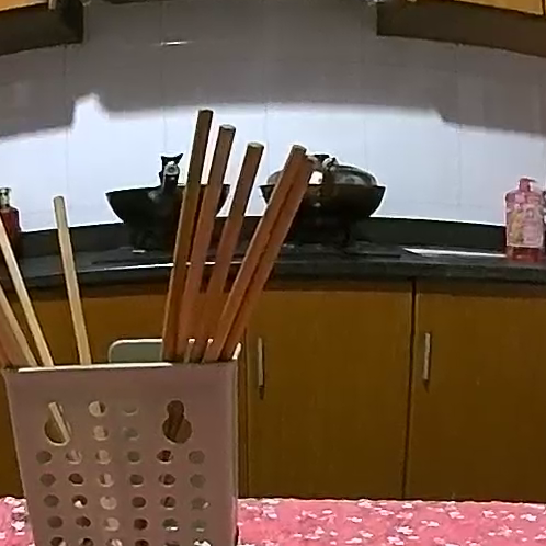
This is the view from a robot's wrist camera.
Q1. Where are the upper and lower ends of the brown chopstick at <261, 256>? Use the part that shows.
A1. <308, 149> and <216, 365>

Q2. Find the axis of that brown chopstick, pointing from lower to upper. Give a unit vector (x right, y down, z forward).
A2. [0.36, -0.85, -0.38]

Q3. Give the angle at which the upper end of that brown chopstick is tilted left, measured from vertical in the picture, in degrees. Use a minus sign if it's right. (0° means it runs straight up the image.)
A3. -23

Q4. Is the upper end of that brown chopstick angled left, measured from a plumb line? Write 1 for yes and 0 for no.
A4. 0

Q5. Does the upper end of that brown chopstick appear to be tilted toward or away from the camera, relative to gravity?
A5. toward the camera

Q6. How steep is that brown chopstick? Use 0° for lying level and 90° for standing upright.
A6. 61 deg

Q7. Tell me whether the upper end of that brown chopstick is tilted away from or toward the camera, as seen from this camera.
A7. toward the camera

